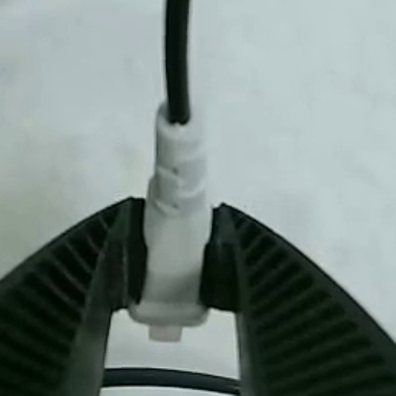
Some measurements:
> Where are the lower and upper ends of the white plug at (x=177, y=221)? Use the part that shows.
(x=167, y=340) and (x=186, y=108)
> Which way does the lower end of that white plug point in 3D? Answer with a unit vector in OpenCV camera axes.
(-0.08, 0.89, 0.45)
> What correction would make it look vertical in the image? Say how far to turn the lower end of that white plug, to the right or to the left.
Turn it 5 deg to the right
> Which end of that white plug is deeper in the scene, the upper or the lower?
The lower end
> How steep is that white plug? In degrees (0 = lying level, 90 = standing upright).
39 deg
